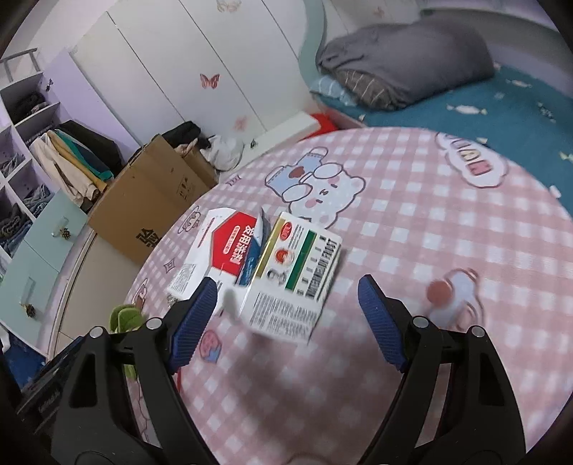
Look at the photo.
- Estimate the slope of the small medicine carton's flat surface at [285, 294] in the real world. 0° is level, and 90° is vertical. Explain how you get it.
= Normal (right, down, forward): x=0.40, y=-0.28, z=-0.87
Up: x=-0.48, y=-0.57, z=-0.67
Result: 57 degrees
